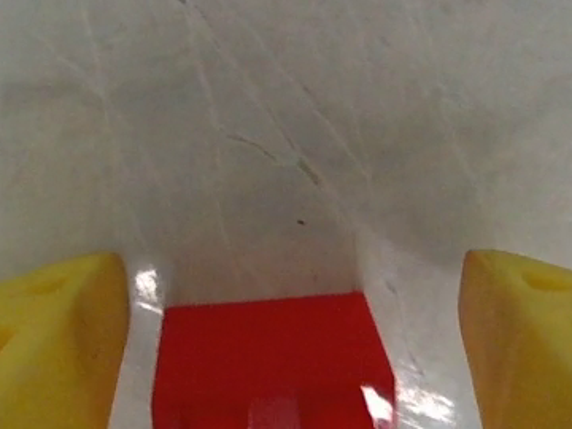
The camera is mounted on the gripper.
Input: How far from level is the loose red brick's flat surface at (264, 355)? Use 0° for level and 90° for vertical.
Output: 88 degrees
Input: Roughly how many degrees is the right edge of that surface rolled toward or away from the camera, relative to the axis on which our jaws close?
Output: 0 degrees
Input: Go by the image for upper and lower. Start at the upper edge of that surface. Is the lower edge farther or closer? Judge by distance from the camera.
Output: closer
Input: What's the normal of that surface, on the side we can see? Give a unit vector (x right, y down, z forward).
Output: [0.00, -0.88, -0.48]
